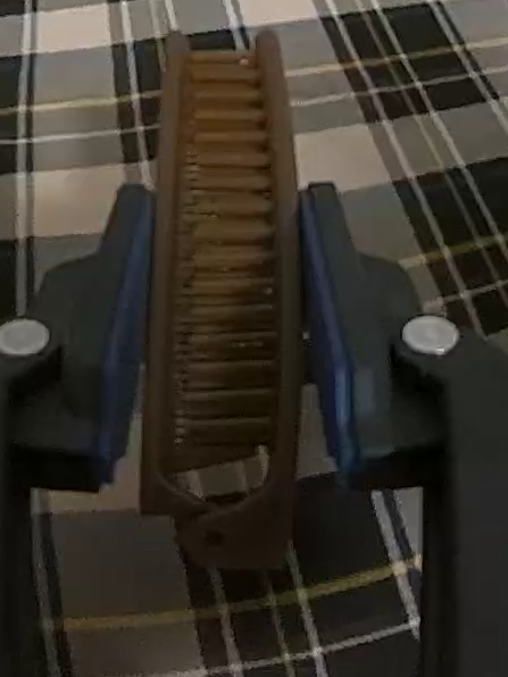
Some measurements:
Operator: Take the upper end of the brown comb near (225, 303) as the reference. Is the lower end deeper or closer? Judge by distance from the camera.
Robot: closer
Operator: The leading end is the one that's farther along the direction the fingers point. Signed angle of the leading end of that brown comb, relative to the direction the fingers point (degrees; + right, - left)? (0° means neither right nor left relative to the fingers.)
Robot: 3
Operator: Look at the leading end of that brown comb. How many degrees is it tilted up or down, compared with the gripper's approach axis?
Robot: 37 degrees up
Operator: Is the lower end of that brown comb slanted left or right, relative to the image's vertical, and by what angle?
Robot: 3 degrees left
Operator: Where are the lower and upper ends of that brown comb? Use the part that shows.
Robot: (212, 568) and (237, 34)
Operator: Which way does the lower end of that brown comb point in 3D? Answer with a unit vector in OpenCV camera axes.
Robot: (-0.03, 0.98, -0.22)
